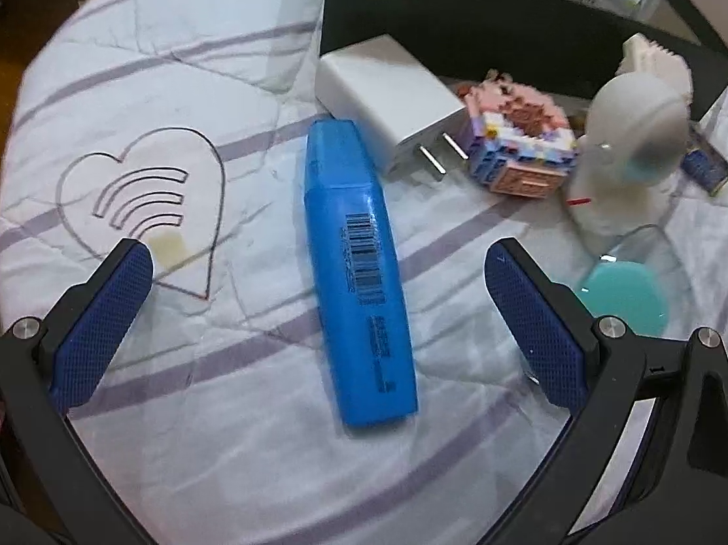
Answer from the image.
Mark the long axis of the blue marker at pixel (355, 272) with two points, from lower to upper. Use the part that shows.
(380, 423) and (329, 118)

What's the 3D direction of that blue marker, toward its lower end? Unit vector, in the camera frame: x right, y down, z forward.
x=0.17, y=0.95, z=-0.27

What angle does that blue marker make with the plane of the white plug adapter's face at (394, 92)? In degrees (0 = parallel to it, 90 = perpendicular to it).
1°

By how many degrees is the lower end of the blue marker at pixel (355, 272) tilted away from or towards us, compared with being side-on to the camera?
towards by 19°

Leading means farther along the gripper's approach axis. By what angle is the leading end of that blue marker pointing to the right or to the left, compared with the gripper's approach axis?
left by 8°

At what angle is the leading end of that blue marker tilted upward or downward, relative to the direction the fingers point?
up by 37°

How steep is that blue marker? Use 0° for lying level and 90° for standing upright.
1°

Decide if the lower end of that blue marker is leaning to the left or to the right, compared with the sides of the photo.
right

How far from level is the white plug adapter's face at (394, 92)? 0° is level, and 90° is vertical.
0°

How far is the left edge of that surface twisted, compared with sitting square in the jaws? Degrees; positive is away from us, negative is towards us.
-3

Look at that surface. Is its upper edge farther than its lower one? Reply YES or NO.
YES

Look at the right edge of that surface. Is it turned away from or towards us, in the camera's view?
away

